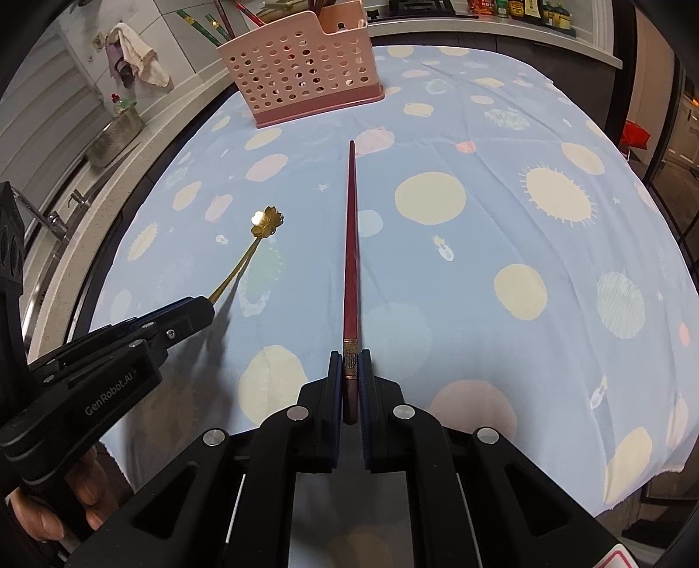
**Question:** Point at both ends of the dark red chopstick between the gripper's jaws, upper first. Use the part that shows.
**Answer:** (352, 140) and (350, 424)

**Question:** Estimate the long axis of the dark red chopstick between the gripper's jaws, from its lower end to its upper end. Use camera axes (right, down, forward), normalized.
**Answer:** x=0.01, y=-0.83, z=0.56

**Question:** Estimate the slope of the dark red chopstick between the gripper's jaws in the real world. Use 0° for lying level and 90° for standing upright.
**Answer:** 4 degrees

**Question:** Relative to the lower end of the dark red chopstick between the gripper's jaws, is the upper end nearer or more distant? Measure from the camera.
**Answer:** More distant

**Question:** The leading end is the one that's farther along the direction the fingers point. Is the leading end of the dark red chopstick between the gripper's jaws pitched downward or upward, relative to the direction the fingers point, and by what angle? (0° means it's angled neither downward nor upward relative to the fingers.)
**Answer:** Up by 43 degrees

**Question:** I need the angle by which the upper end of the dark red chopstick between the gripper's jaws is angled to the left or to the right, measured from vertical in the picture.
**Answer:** 0 degrees

